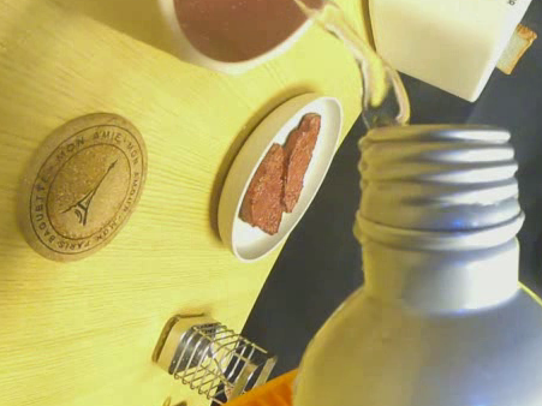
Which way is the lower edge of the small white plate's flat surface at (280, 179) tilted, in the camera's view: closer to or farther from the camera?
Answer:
farther
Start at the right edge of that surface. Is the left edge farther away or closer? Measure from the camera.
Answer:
closer
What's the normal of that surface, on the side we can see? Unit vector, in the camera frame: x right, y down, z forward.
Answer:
[0.83, 0.39, -0.40]
